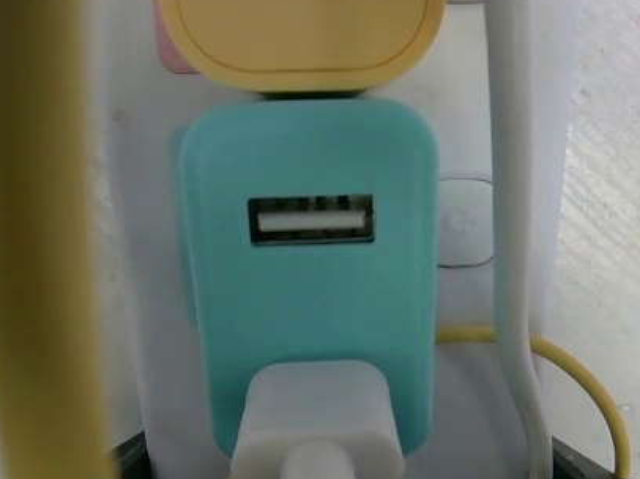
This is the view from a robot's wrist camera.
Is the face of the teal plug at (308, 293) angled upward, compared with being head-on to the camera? no
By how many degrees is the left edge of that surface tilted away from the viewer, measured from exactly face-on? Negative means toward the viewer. 2
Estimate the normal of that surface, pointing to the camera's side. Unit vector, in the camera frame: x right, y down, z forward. (-0.01, 0.14, -0.99)
